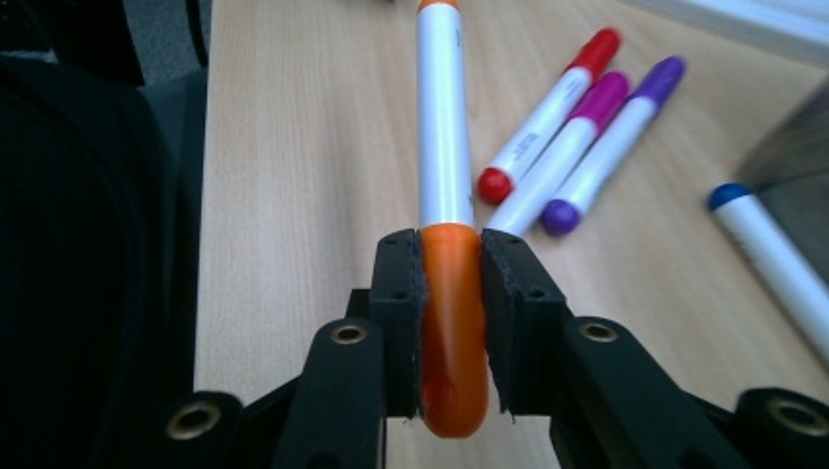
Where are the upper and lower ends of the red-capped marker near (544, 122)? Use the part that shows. (614, 30) and (483, 200)
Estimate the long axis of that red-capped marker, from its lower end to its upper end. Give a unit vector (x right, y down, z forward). x=0.58, y=-0.69, z=0.43
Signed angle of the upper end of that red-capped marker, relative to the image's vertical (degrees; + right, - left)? 38
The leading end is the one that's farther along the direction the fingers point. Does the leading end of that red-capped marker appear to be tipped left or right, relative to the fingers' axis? right
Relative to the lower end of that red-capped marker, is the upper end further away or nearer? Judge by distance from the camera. further away
